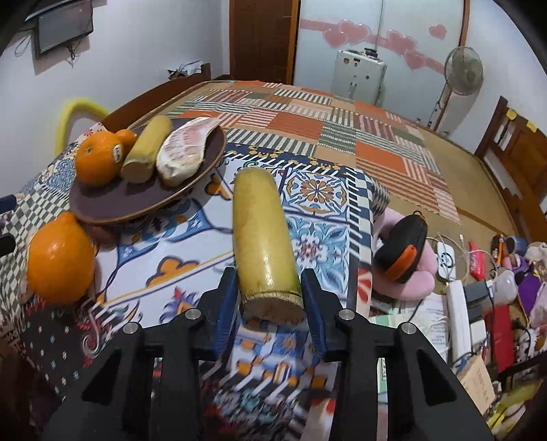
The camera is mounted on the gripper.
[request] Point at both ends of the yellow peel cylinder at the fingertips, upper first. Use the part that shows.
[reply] column 251, row 167 and column 275, row 327
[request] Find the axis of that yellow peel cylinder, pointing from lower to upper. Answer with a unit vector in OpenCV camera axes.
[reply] x=-0.15, y=-0.77, z=0.62
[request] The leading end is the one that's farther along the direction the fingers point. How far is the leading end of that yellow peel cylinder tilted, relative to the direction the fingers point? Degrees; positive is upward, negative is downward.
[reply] 37
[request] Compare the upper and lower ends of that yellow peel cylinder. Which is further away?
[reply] the upper end
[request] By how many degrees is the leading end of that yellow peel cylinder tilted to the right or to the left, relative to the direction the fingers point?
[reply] to the left by 10°
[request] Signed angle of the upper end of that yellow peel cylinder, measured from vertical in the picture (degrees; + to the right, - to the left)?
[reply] -8
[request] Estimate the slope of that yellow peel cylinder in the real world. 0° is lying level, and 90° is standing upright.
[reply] 0°
